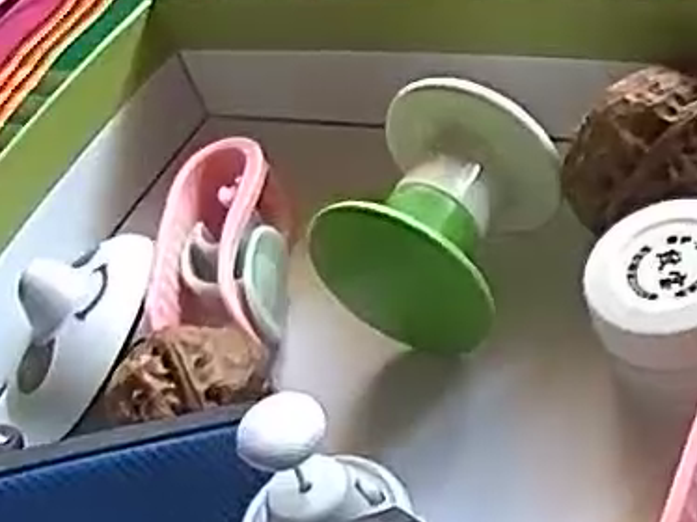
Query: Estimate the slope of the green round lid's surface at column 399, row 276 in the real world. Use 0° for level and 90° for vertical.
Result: 87 deg
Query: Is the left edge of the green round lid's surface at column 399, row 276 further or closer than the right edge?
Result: further
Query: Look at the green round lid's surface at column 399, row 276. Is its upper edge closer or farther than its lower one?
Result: closer
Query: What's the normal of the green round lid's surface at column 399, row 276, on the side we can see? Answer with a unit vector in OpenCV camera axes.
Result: x=-0.49, y=0.69, z=-0.53
